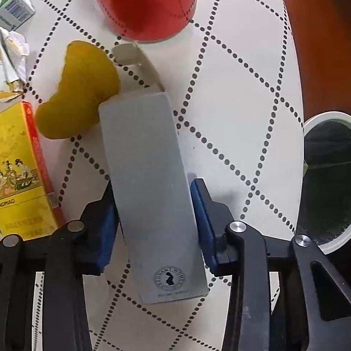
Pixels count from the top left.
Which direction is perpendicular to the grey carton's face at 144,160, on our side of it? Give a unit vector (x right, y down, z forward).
[0.03, 0.12, -0.99]
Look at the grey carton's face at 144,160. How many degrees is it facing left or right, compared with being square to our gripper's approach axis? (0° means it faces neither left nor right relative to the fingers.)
3° left
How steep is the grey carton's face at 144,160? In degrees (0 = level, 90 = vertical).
2°
